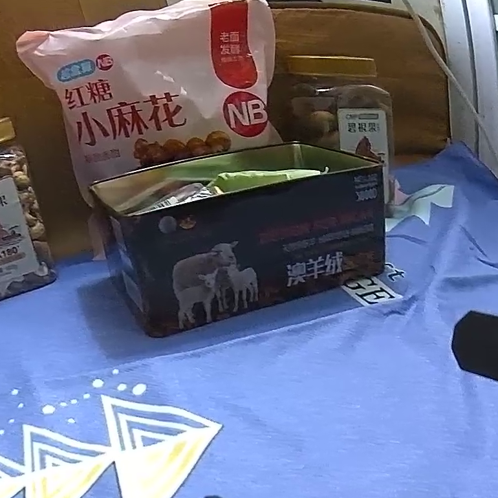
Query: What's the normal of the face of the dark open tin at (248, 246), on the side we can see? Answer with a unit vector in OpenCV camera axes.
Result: (0.47, 0.28, -0.83)
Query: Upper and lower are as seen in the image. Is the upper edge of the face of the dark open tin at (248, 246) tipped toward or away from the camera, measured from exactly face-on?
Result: Toward.
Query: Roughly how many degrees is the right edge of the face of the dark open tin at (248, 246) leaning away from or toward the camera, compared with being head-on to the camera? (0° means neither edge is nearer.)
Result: Away by 29°.
